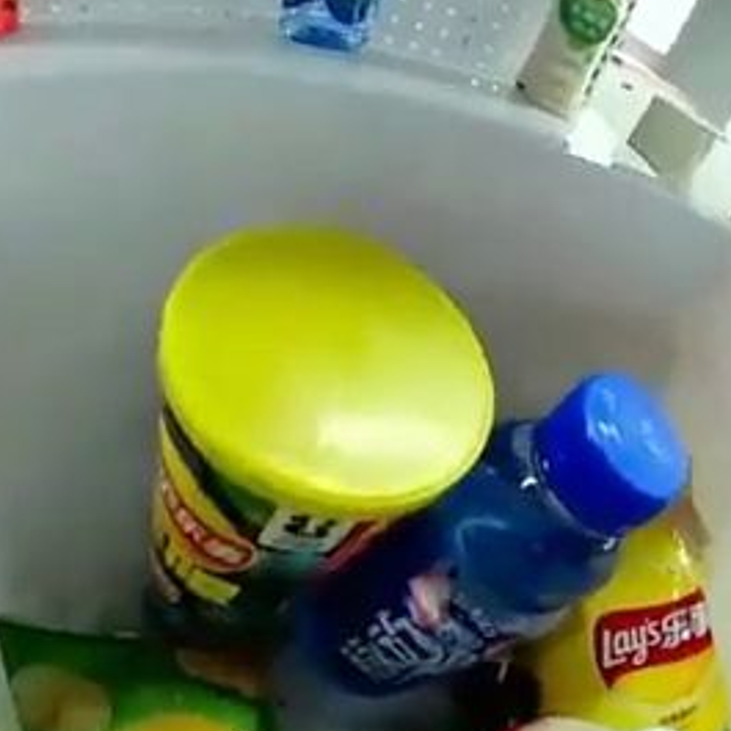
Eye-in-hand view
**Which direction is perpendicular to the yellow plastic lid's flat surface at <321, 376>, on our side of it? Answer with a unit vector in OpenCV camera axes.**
(0.35, -0.59, -0.73)

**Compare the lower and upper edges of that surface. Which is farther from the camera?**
Upper

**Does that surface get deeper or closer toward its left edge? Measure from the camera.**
Closer

